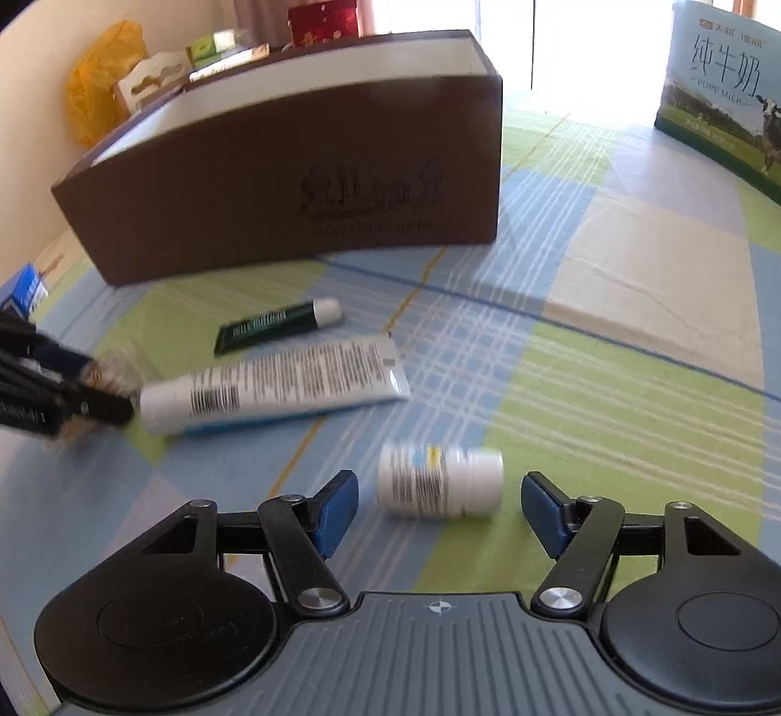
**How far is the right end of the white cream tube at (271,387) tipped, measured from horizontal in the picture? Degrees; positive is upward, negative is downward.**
10

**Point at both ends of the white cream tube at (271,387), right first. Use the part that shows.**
(405,363) and (140,412)

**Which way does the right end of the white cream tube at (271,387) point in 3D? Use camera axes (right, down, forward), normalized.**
(0.96, -0.16, 0.23)

